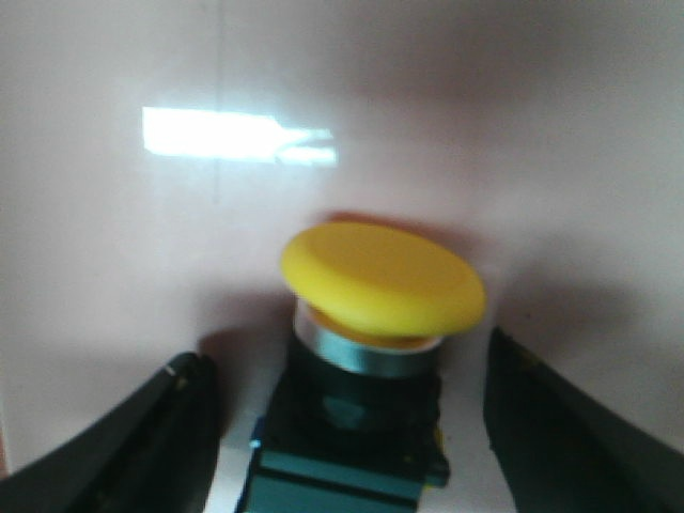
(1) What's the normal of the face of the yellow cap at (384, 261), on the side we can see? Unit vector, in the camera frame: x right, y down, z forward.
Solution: [0.14, -0.88, -0.45]
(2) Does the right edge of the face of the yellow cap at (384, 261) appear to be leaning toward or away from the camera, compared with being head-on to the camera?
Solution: Away
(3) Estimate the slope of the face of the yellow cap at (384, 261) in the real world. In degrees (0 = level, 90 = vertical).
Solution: 79°
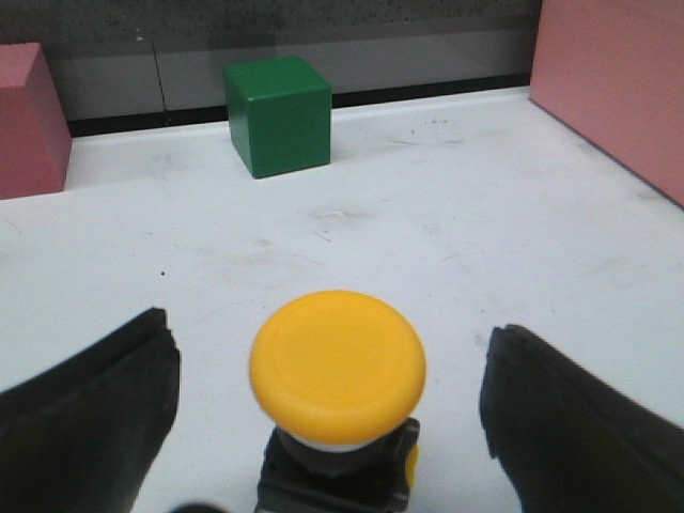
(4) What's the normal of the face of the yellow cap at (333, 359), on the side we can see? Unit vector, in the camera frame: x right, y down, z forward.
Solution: [0.01, -0.71, -0.71]
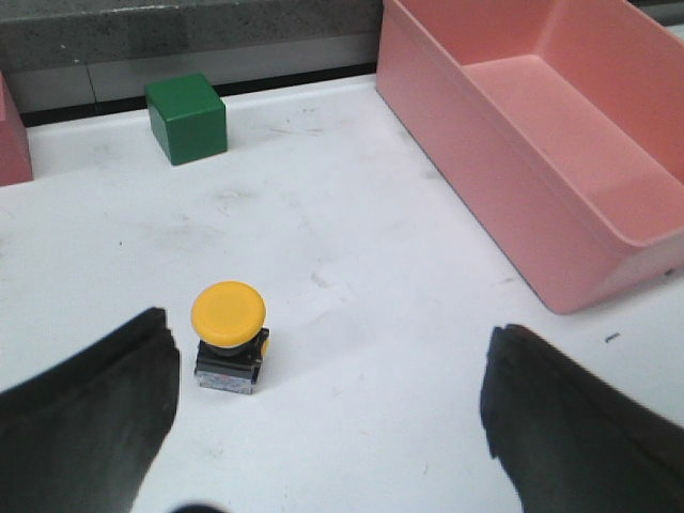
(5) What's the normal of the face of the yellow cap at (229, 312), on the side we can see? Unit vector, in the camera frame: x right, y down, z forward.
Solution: [0.13, -0.52, -0.84]
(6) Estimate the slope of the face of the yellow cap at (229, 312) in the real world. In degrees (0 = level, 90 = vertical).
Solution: 4°
